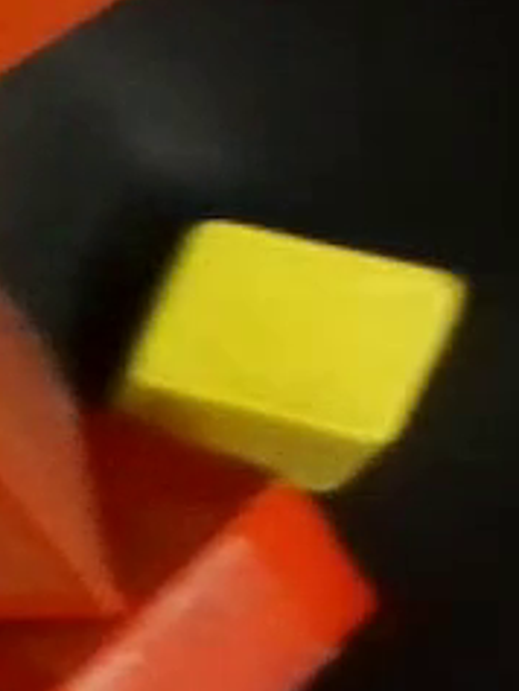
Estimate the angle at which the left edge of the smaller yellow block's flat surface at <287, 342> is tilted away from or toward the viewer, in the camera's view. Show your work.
Normal (right, down, forward): x=0.09, y=-0.06, z=-0.99
Result: toward by 6°
